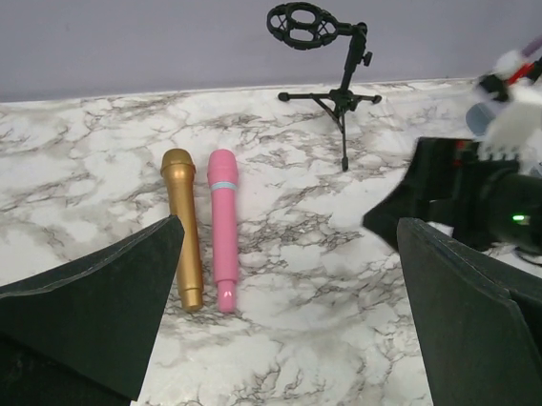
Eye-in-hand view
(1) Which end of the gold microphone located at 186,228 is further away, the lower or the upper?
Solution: the upper end
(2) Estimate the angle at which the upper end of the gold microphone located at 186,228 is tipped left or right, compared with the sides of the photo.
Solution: left by 6 degrees
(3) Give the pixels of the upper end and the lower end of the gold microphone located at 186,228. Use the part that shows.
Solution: 177,148 and 195,311
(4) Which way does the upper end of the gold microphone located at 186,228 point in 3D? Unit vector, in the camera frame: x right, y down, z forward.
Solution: [-0.20, -0.88, 0.44]
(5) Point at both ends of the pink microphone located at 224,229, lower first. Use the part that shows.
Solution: 227,312 and 221,150
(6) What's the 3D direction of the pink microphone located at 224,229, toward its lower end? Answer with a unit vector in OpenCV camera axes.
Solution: [0.10, 0.88, -0.46]
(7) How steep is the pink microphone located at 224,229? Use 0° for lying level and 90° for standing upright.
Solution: 4 degrees
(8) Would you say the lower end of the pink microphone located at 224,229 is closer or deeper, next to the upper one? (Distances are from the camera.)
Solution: closer
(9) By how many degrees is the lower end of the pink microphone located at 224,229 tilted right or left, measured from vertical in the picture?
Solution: right by 2 degrees
